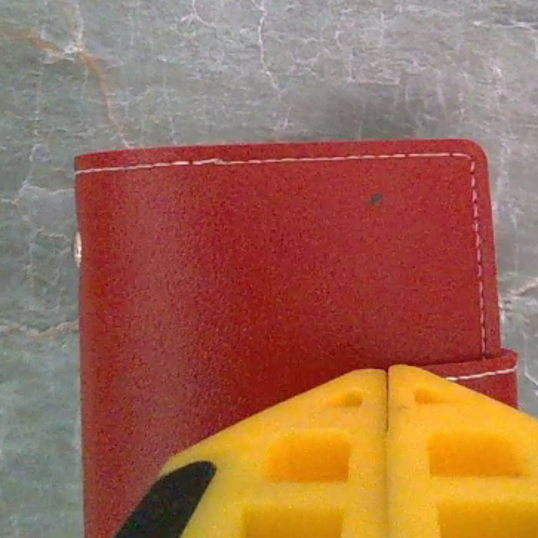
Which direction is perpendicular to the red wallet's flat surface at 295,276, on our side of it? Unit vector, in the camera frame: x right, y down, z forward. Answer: [0.03, 0.11, -0.99]
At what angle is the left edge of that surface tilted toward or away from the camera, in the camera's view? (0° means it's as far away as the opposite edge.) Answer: Toward the camera by 4°.
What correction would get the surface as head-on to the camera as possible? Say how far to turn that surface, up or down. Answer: Turn it up by 7°.
